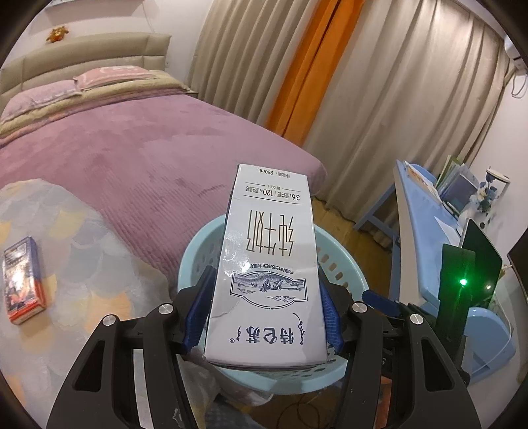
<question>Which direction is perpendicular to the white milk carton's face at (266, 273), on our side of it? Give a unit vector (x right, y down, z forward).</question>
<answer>x=0.11, y=-0.62, z=-0.78</answer>
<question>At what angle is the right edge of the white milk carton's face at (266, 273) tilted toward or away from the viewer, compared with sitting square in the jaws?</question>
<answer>away from the viewer by 6°</answer>
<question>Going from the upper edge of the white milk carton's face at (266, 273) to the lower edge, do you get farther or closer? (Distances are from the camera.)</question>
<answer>closer</answer>
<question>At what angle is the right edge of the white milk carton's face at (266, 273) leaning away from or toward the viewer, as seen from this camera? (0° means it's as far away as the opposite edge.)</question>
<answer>away from the viewer by 8°</answer>
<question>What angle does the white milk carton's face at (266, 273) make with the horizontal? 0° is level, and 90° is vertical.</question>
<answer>16°</answer>
